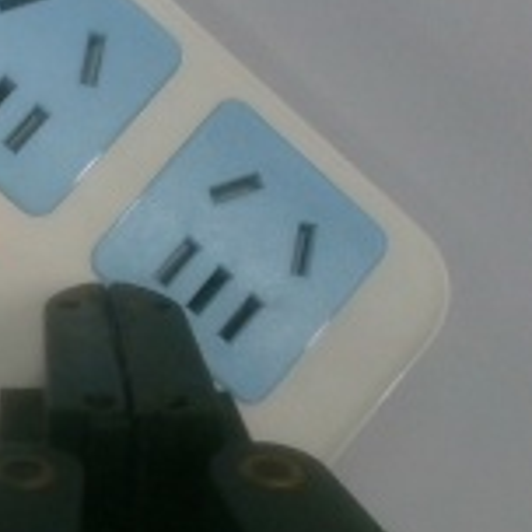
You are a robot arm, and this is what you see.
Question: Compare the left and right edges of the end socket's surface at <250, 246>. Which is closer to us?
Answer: the left edge

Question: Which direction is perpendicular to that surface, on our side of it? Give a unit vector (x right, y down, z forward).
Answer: (0.36, -0.06, -0.93)

